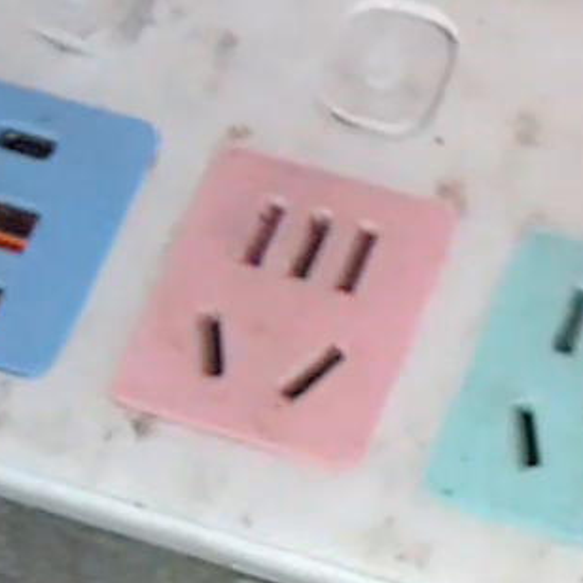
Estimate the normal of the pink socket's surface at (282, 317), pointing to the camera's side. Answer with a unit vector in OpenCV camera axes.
x=-0.55, y=-0.41, z=-0.72
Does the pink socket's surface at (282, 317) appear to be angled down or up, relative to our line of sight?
up
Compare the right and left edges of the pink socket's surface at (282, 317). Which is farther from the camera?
the left edge
